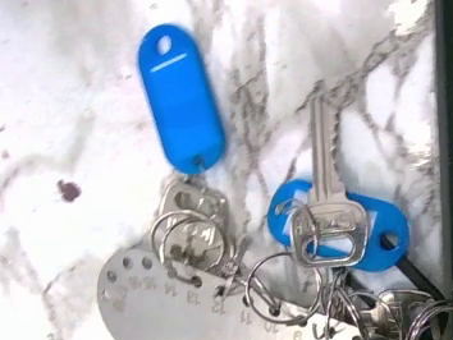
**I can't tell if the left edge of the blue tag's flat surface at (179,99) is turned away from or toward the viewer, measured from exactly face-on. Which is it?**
Away.

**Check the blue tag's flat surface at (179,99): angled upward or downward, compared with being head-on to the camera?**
Up.

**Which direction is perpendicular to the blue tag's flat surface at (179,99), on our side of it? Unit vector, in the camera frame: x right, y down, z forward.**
(-0.52, -0.11, -0.85)

